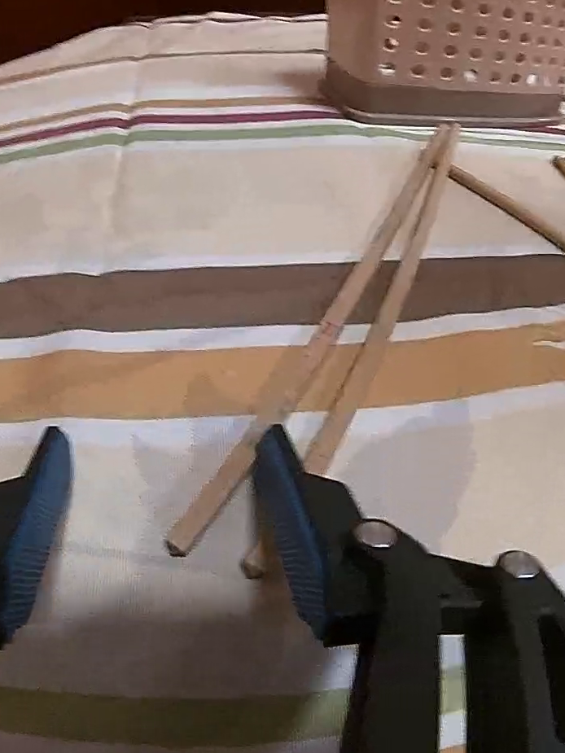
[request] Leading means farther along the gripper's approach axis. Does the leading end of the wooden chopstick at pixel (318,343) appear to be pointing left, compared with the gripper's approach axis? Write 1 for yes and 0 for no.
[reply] 0
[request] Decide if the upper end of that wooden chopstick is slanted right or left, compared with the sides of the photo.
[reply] right
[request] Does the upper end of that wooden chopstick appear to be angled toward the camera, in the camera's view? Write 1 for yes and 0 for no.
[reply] 0
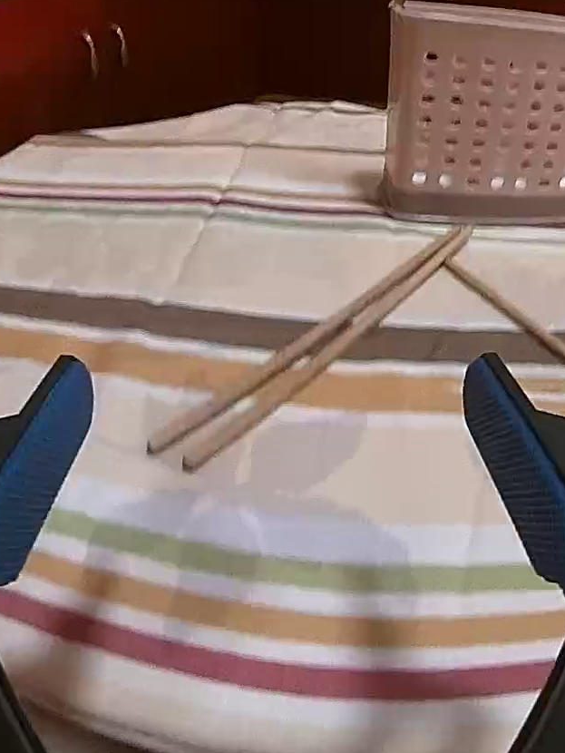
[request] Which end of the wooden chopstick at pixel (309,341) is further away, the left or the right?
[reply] the right end
